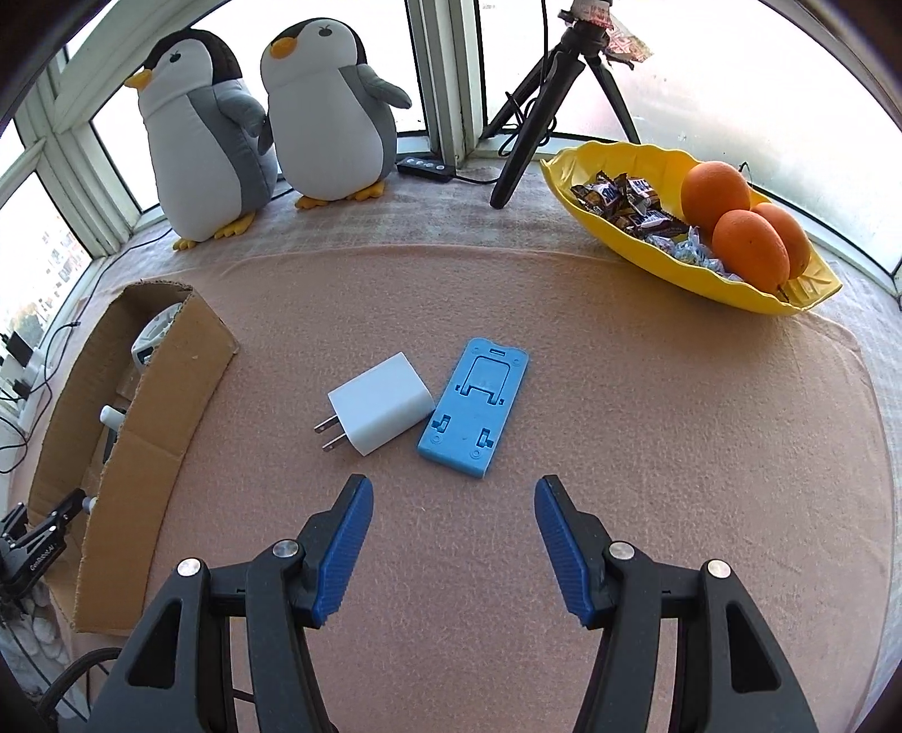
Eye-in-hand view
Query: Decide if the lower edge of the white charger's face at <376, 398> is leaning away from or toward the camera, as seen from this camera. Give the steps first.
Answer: Normal (right, down, forward): [-0.07, -0.53, -0.84]
Result: toward the camera
